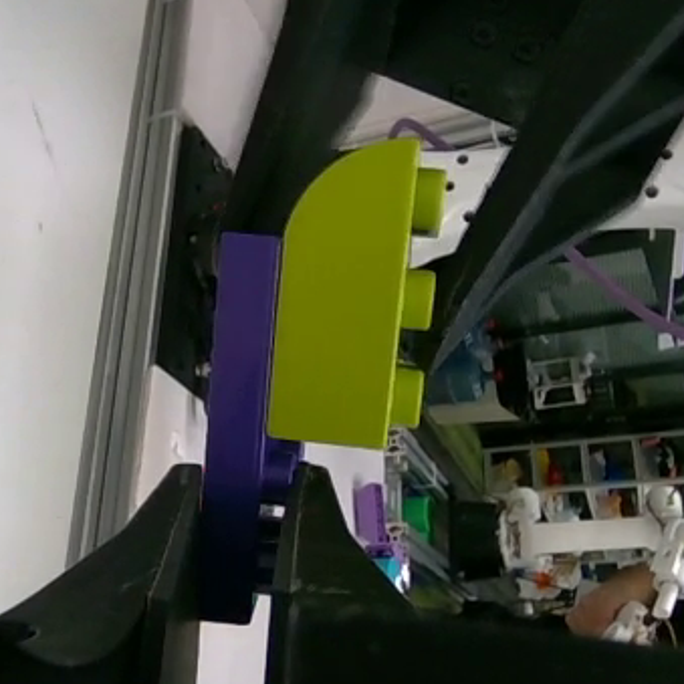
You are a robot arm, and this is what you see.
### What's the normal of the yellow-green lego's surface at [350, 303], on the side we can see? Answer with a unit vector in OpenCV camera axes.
(-0.10, 0.02, -0.99)

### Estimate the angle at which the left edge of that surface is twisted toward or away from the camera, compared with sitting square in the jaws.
12° away

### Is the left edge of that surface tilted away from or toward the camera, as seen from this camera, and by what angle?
5° away

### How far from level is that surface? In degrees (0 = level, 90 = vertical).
78°

